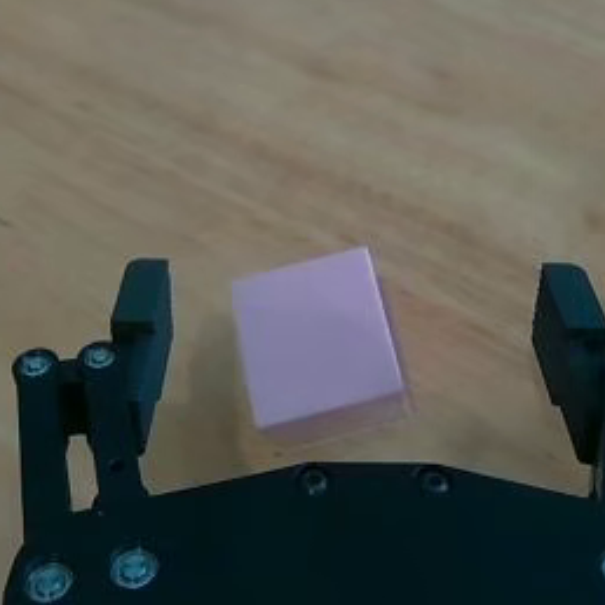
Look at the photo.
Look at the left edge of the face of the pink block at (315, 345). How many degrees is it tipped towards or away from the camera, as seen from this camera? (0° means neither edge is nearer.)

Away from the camera by 9°

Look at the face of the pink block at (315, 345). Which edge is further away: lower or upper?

The upper edge

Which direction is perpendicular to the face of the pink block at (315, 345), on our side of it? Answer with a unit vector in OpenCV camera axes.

x=-0.16, y=-0.23, z=-0.96

